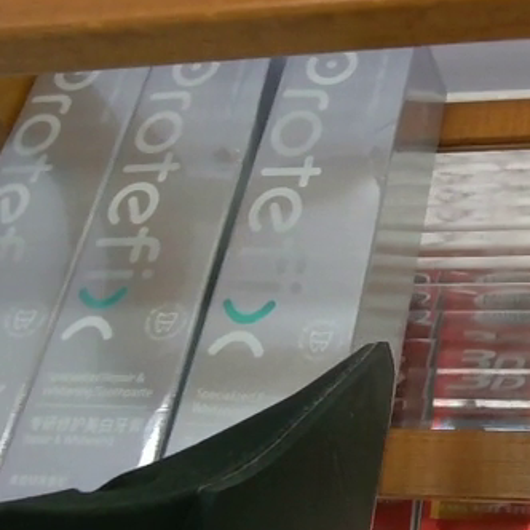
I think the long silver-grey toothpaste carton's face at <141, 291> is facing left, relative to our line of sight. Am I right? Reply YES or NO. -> YES
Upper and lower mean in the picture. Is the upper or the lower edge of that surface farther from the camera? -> Upper
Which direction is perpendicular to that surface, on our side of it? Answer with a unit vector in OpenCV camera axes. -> [-0.44, -0.44, -0.78]
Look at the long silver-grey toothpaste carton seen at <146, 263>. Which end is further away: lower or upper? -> Upper
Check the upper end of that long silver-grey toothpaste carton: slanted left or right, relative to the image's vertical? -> Right
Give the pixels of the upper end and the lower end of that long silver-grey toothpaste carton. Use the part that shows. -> <225, 41> and <62, 504>
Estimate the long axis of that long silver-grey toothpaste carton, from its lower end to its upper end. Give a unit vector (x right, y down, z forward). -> [0.23, -0.90, 0.38]
